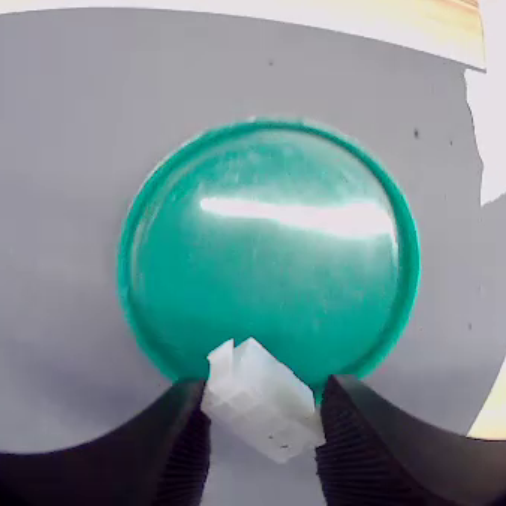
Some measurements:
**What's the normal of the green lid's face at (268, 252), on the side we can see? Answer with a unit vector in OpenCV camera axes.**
(-0.04, 0.12, -0.99)

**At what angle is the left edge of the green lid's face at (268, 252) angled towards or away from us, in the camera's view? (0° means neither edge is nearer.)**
0 degrees

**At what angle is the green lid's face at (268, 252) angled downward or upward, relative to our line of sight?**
7 degrees downward

